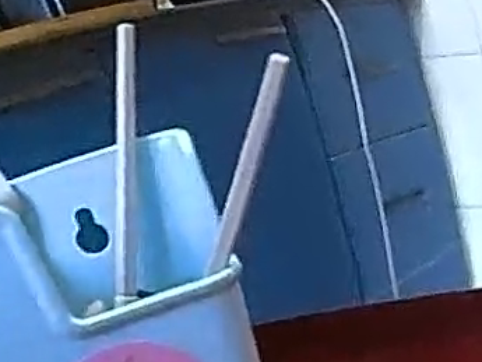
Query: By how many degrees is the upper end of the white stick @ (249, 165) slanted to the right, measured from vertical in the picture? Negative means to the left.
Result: 16
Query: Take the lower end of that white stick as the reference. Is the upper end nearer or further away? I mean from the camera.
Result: Nearer
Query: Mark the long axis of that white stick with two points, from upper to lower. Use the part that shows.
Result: (282, 54) and (215, 278)
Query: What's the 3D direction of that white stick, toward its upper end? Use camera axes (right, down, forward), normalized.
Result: [0.26, -0.87, -0.41]
